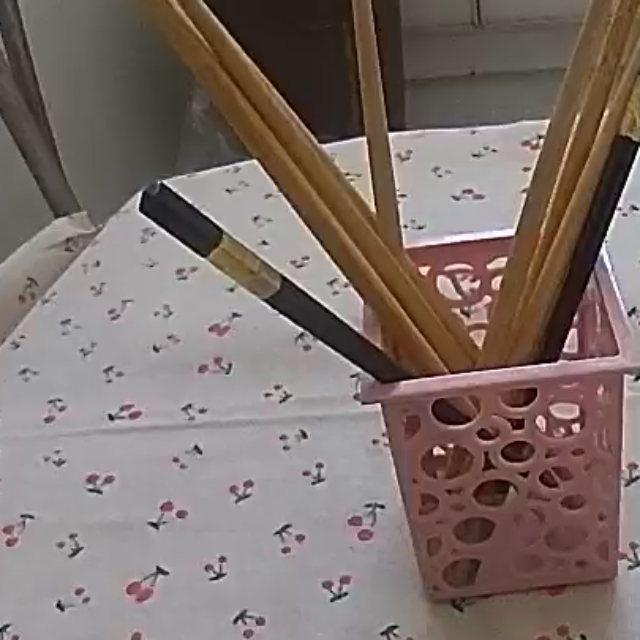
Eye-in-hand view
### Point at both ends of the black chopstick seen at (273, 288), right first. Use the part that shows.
(405, 384) and (143, 191)

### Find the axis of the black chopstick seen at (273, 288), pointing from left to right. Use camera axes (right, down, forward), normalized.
x=0.69, y=0.51, z=0.51

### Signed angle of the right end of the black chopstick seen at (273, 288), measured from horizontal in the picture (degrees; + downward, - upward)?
36

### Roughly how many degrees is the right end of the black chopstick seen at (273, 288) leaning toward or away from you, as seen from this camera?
29 deg away from me

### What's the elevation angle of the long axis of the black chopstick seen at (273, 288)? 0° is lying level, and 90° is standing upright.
56 deg

